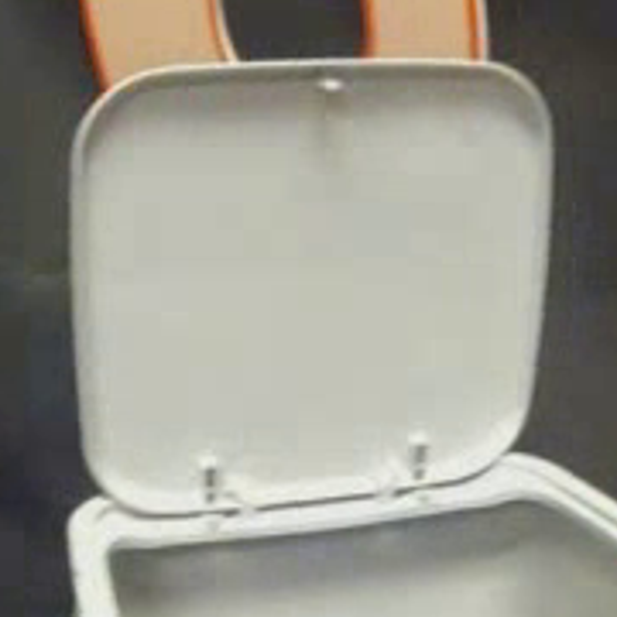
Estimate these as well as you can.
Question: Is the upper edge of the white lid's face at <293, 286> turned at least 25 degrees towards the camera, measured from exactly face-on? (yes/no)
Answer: No

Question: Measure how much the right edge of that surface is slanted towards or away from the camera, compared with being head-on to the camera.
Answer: 16 degrees away from the camera

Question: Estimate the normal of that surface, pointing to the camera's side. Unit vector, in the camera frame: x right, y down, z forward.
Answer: (0.27, 0.30, -0.92)

